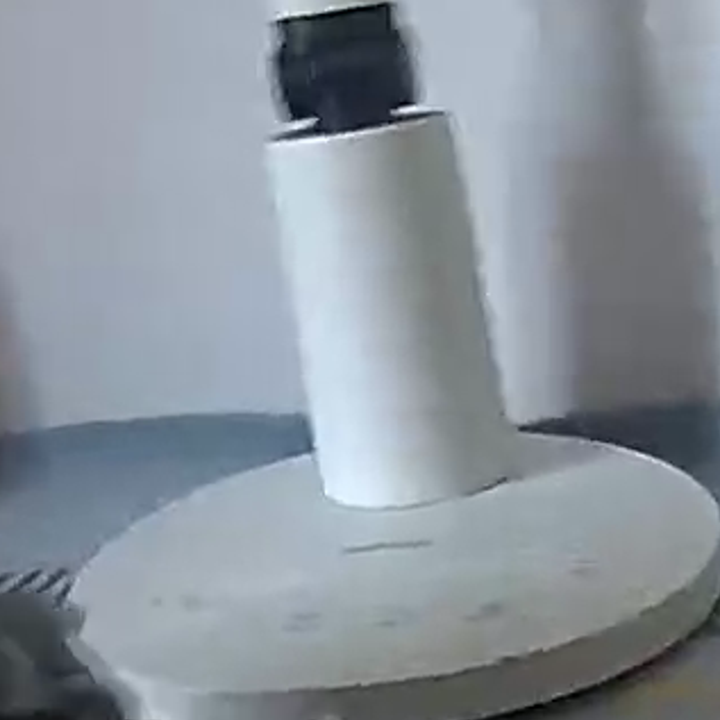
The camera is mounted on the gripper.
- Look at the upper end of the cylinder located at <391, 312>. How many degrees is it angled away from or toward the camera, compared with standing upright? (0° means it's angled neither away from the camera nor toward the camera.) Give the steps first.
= Ends: upper <356, 123>; lower <423, 503>
Axis, lower to upper (right, down, forward): [-0.17, -0.96, -0.24]
Up: [-0.16, -0.96, -0.24]
Result: 0°
